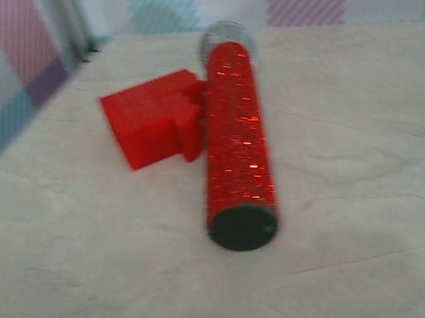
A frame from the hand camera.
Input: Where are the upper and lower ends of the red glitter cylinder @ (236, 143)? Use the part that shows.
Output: (226, 21) and (246, 250)
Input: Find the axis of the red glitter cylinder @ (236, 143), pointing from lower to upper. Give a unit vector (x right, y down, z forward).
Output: x=-0.01, y=-0.64, z=0.76
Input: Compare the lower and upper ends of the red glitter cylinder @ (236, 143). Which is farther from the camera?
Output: the upper end
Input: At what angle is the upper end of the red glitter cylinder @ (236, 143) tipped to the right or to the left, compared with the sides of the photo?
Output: to the left by 5 degrees
